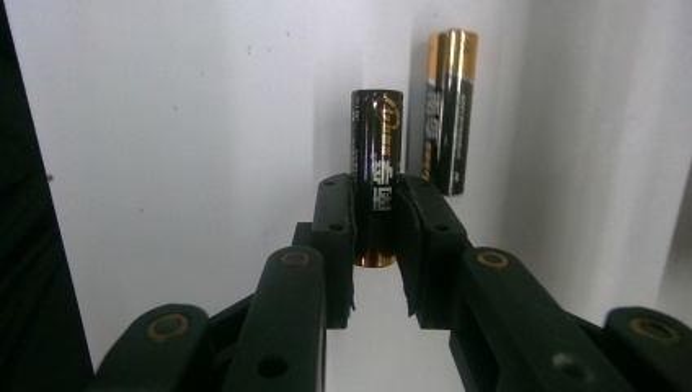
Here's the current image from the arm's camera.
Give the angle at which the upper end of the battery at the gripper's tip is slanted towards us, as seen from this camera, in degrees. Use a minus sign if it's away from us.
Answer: 11
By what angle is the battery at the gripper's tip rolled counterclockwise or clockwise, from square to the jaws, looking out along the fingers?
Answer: CCW by 1 degree.
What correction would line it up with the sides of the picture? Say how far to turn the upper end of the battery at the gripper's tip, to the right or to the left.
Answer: 0 degrees.
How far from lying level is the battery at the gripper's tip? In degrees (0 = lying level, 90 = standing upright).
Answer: 1 degree.
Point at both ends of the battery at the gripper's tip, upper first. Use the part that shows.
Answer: 375,90 and 374,267
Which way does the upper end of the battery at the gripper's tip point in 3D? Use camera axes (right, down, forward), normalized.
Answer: [-0.01, -0.97, -0.23]
